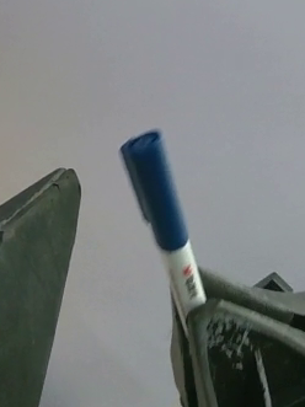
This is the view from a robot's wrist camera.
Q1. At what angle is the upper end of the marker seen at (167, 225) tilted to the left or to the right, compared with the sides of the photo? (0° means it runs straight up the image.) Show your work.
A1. Ends: upper (137, 136); lower (198, 319)
Result: 19 deg to the left

